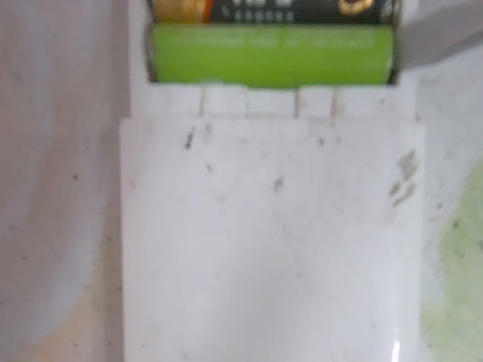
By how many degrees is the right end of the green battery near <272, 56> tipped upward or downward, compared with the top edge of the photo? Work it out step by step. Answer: Ends: right <394, 55>; left <150, 57>
Result: 0°
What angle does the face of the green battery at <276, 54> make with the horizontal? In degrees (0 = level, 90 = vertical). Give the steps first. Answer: Normal (right, down, forward): x=-0.07, y=-0.26, z=-0.96
Up: x=-0.08, y=-0.26, z=-0.96
Result: 1°
